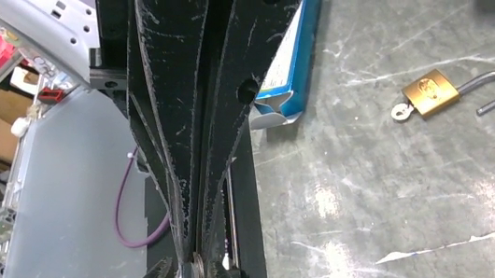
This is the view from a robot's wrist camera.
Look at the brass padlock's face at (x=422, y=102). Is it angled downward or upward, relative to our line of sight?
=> Upward.
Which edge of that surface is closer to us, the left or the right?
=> The right edge.
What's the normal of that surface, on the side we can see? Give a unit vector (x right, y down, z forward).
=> (-0.49, -0.44, -0.76)
